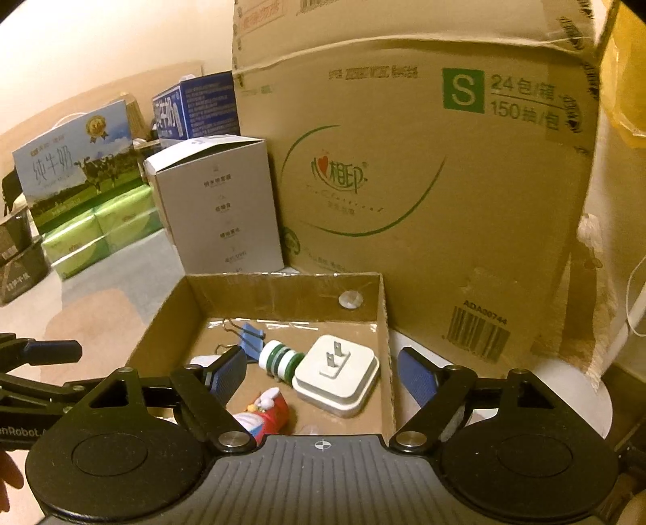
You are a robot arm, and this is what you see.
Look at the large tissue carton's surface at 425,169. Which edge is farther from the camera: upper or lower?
Lower
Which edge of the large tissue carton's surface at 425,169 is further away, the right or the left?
Left
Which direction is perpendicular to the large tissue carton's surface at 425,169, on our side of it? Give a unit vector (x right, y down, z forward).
(-0.73, 0.42, -0.54)
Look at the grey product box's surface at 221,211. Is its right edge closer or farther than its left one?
Farther
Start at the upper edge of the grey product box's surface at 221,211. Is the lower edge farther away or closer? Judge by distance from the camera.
Farther away
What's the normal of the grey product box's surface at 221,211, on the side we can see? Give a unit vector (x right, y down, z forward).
(0.59, 0.40, -0.70)
